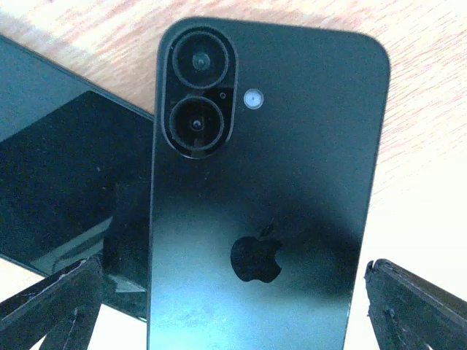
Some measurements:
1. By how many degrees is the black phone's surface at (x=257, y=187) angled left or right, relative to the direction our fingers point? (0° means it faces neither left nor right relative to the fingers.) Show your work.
Normal (right, down, forward): [0.05, 0.17, -0.98]
Fingers: [0.00, -0.44, 0.90]
Result: Right by 3 degrees.
